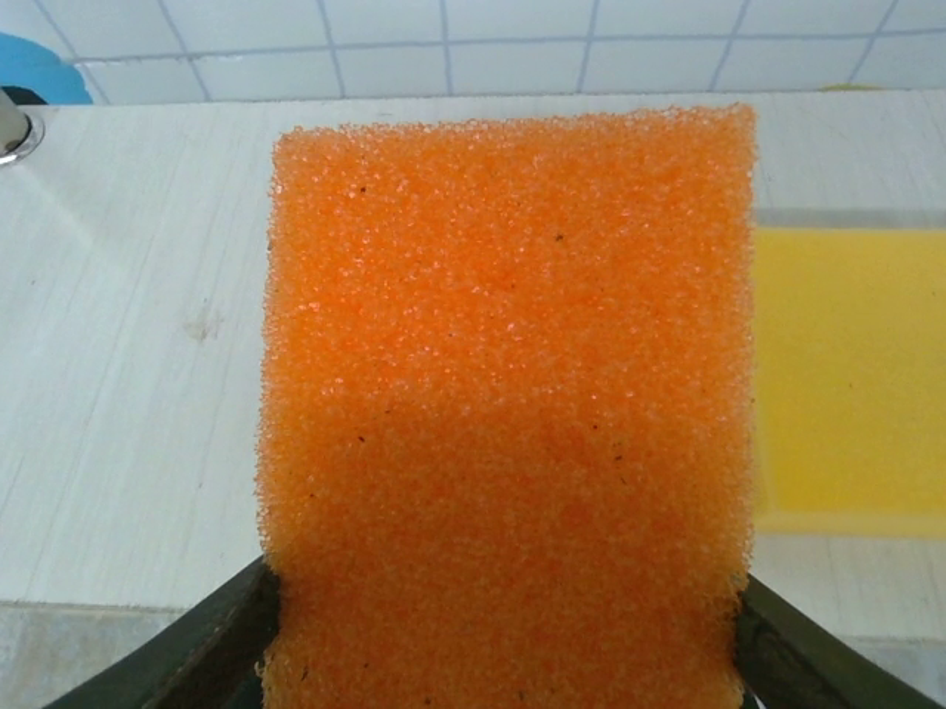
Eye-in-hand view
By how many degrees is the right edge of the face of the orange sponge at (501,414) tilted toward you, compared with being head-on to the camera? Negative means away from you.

7

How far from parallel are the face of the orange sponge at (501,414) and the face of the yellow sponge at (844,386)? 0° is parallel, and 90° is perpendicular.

15 degrees

